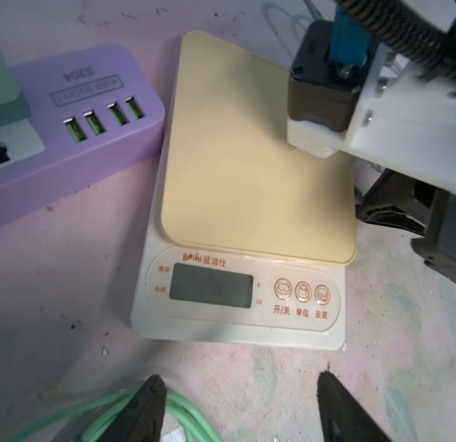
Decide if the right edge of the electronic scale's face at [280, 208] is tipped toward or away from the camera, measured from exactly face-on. Away from the camera
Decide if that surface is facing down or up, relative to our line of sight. Up
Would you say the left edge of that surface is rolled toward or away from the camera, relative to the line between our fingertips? Toward the camera
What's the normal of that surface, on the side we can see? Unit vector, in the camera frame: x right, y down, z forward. [0.26, -0.23, -0.94]
